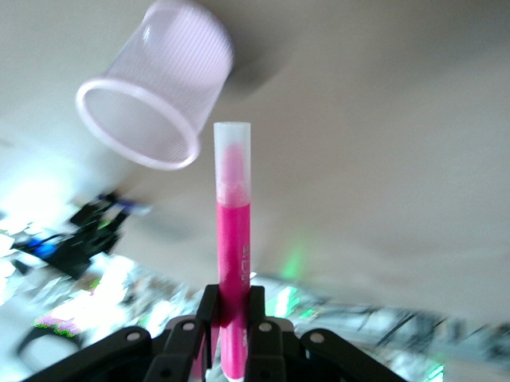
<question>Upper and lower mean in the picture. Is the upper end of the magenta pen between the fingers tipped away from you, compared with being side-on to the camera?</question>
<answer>nope</answer>
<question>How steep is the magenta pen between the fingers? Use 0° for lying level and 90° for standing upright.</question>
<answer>47 degrees</answer>
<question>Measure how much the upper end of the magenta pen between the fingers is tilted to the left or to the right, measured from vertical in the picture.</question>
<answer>left by 1 degree</answer>
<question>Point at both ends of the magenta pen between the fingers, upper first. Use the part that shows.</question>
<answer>(232,122) and (235,380)</answer>
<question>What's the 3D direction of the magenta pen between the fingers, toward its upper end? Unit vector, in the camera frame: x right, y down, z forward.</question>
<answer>[0.00, -0.98, -0.18]</answer>
